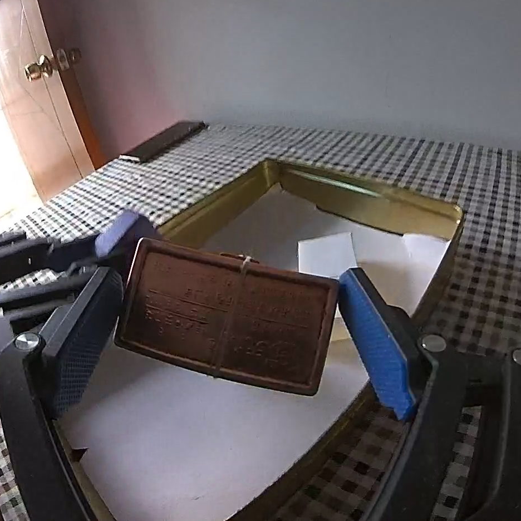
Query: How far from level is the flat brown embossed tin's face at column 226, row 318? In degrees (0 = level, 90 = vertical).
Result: 35 deg
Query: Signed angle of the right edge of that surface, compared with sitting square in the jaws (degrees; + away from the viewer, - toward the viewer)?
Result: -4
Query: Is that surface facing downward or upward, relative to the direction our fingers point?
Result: up
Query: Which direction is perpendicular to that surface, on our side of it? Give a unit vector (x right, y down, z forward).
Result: (0.03, -0.26, -0.96)
